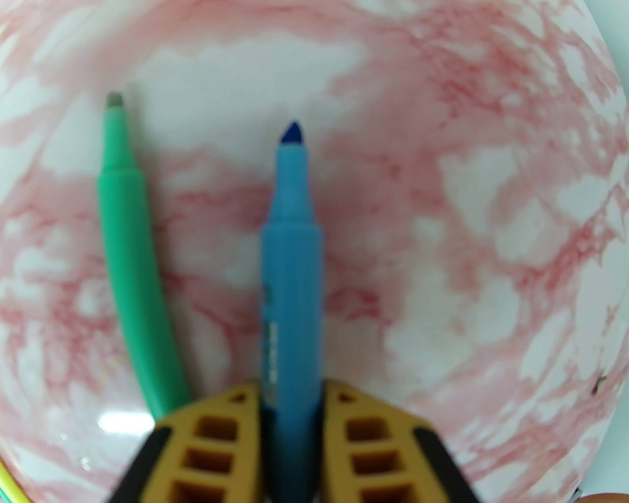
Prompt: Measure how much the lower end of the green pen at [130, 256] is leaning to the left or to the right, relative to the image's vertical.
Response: right by 10 deg

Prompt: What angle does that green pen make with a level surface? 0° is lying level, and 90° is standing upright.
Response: 2 deg

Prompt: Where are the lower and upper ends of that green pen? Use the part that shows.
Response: [173, 415] and [117, 91]

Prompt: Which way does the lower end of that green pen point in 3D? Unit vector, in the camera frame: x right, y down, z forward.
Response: (0.16, 0.98, 0.10)

